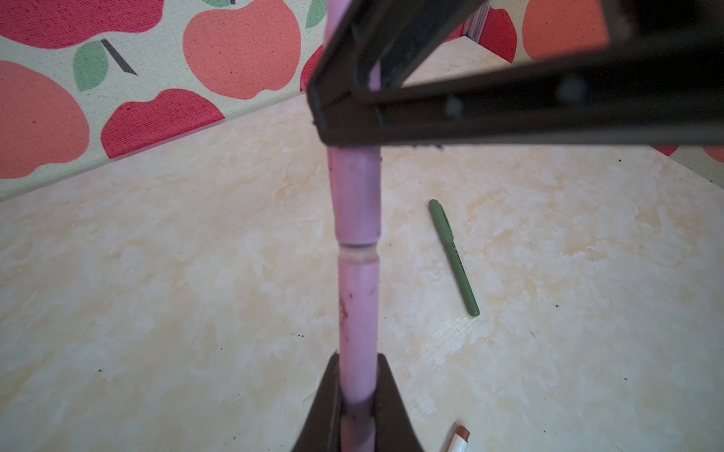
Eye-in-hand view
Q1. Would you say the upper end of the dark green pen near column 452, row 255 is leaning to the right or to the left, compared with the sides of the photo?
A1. To the left.

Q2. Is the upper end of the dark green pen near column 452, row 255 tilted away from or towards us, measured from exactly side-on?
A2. Away from us.

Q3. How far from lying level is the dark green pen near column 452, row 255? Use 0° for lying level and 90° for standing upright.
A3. 1 degree.

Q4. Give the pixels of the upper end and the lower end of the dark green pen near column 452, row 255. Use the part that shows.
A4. column 432, row 199 and column 475, row 316

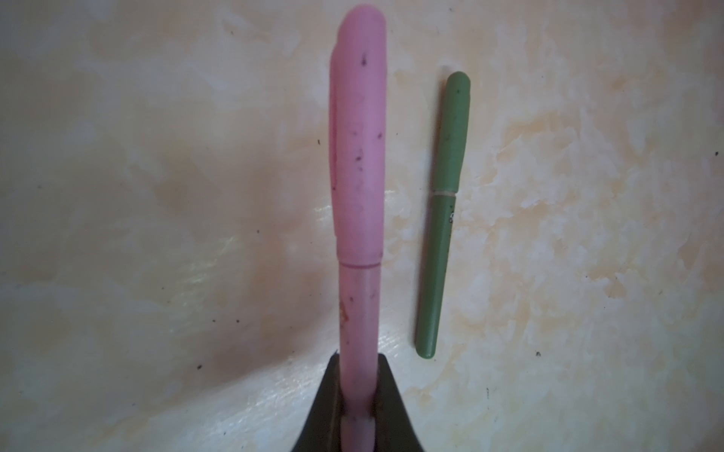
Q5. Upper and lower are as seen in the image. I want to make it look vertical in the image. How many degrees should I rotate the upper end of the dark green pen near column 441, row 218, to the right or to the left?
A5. Turn it 7 degrees to the left.

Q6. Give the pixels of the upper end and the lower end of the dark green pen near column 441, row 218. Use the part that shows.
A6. column 460, row 71 and column 423, row 357

